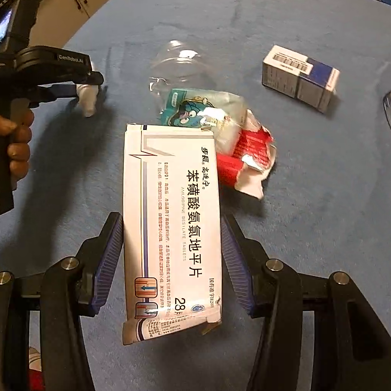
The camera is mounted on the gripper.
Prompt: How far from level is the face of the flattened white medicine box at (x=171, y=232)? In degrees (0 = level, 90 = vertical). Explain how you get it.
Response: Normal (right, down, forward): x=0.19, y=-0.12, z=-0.97
Up: x=-0.18, y=-0.31, z=-0.93
Result: 24 deg.

